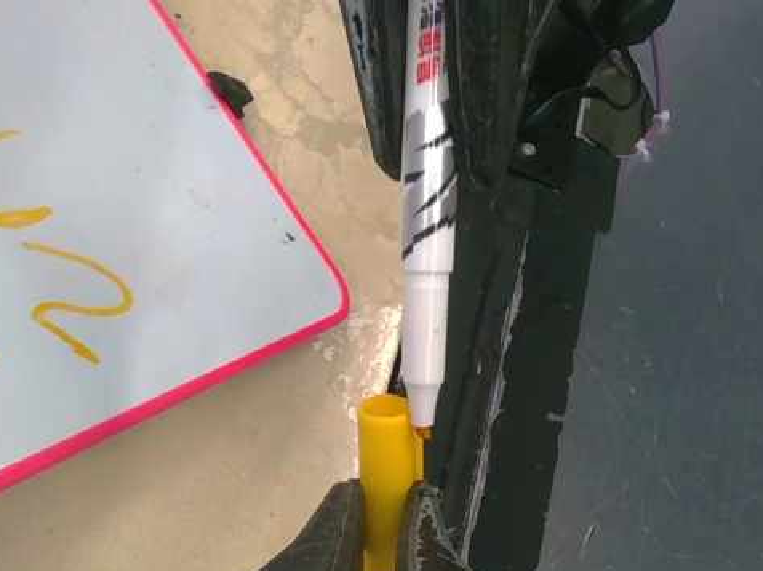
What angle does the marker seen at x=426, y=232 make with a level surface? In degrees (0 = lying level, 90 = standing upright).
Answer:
28°
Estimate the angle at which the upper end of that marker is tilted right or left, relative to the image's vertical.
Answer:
Right by 1°
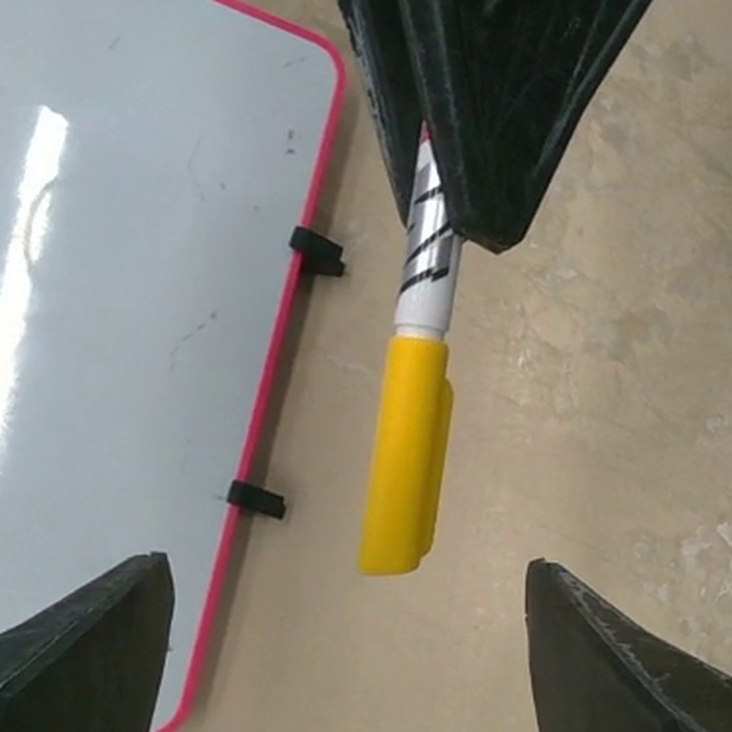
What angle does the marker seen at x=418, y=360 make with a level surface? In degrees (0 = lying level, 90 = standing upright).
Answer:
12°
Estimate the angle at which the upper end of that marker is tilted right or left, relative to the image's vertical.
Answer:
Right by 5°
